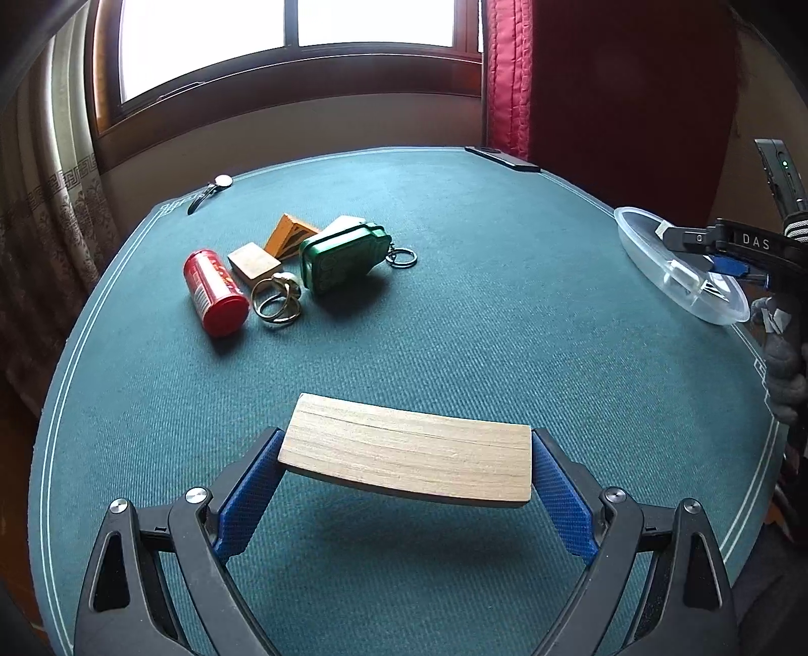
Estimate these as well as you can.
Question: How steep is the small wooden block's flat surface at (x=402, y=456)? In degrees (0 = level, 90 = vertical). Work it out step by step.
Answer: Normal (right, down, forward): [0.00, -0.69, -0.72]
Up: [0.02, -0.71, -0.71]
Result: 2 degrees.

